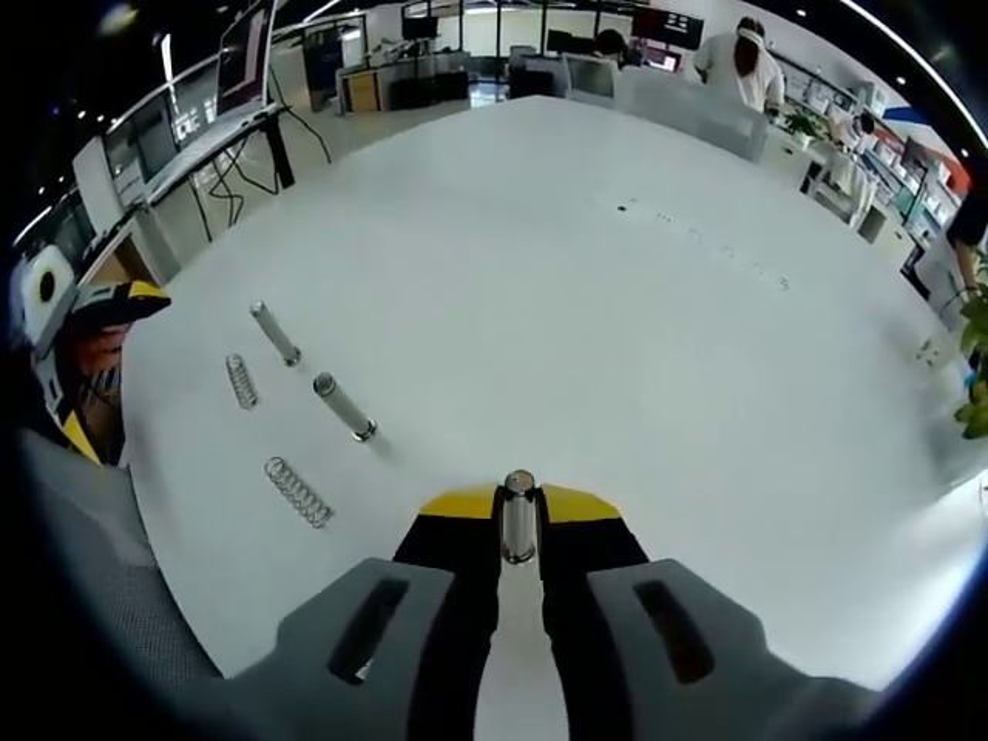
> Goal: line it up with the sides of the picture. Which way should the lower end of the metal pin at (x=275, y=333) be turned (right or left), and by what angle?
turn it left by 37°
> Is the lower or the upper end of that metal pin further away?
the lower end
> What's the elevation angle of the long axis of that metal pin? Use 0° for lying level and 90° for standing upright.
83°
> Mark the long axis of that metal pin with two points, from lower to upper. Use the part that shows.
(x=298, y=362) and (x=253, y=303)
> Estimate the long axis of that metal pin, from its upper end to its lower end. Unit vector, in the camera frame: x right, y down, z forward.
[-0.03, 0.49, 0.87]
